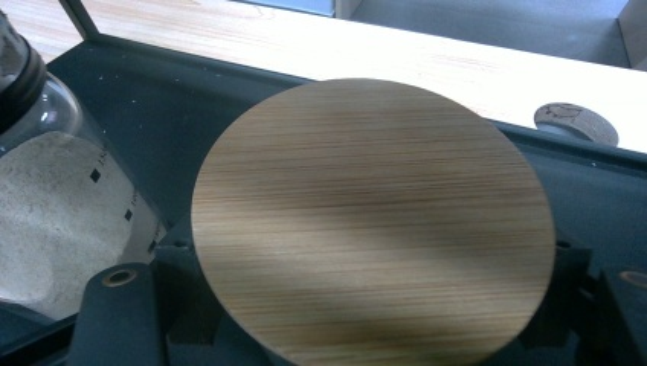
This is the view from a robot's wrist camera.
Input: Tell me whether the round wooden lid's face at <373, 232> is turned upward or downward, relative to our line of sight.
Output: up
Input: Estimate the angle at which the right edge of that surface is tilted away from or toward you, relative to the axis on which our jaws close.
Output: toward by 1 deg
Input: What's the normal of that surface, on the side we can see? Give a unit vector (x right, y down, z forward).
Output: (-0.01, -0.55, -0.84)
